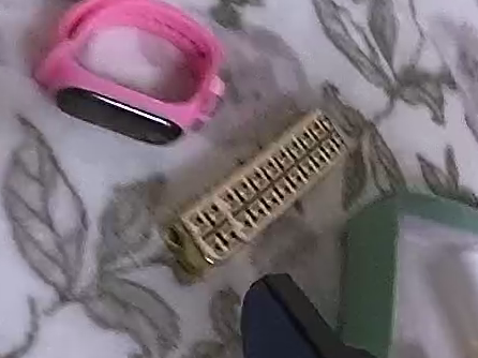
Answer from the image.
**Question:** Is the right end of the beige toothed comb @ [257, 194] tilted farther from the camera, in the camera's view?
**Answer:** Yes

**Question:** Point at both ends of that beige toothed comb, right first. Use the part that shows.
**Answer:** [336, 121] and [174, 262]

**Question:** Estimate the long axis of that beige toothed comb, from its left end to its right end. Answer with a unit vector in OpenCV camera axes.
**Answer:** [0.63, -0.50, 0.59]

